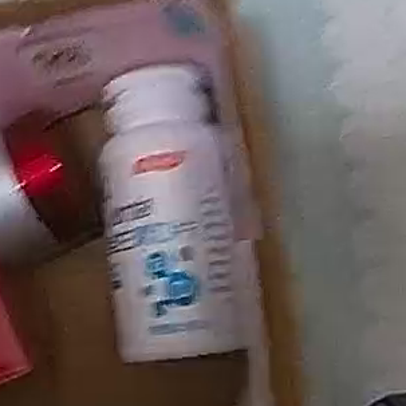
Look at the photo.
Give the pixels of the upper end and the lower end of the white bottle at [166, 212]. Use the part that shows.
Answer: [150, 65] and [178, 358]
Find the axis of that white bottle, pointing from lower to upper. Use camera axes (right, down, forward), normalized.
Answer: x=-0.11, y=-0.97, z=0.21
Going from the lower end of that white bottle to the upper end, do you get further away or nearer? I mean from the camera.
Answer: Further away.
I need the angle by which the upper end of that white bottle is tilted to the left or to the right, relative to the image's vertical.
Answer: 5° to the left.
